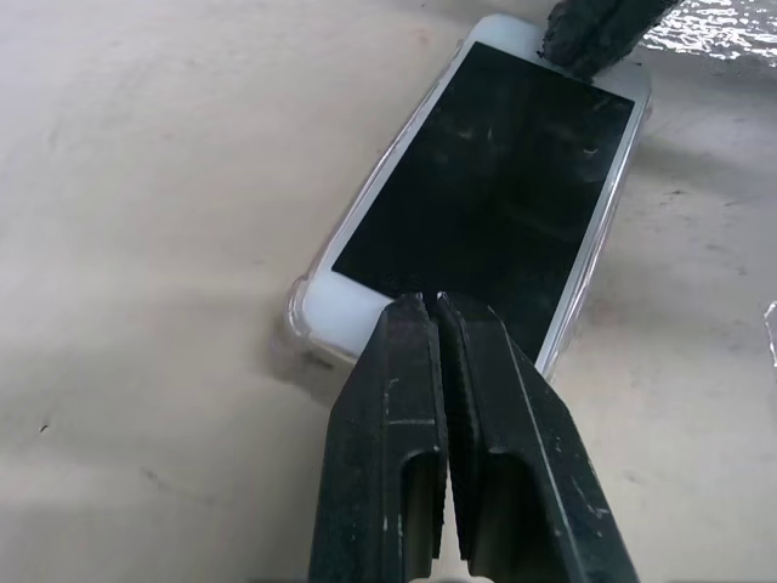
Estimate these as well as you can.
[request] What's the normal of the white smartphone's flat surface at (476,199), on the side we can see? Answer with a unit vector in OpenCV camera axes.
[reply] (0.11, -0.41, -0.90)
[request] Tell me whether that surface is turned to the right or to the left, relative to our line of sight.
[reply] To the right.
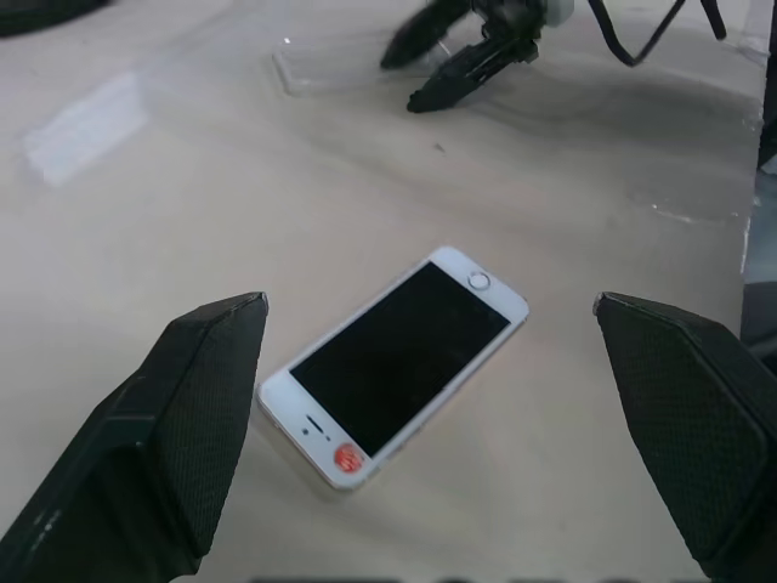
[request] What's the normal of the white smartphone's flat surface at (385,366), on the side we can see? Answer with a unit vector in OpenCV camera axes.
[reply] (0.09, -0.58, -0.81)
